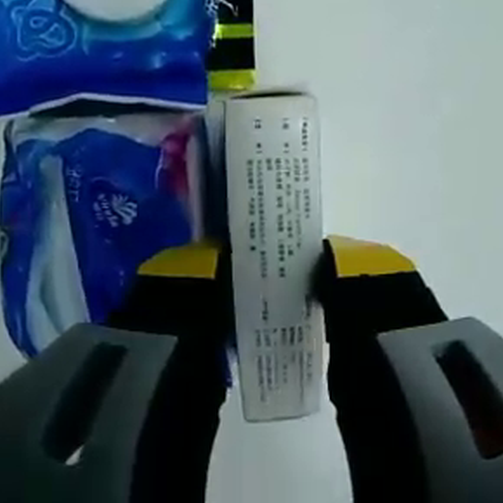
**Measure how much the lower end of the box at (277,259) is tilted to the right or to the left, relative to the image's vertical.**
right by 2 deg

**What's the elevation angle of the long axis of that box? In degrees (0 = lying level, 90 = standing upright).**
11 deg

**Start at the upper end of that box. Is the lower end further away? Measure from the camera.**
yes

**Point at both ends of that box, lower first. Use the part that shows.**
(284,420) and (270,93)

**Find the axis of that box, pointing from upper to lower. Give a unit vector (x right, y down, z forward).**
[0.03, 0.99, 0.12]

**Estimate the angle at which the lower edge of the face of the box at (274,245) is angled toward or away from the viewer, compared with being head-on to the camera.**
away by 5 deg

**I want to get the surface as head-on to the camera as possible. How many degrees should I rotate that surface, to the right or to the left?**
turn it left by 7 deg

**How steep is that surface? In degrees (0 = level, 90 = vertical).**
12 deg

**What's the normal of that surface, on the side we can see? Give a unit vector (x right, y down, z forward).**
[0.05, 0.10, -0.99]

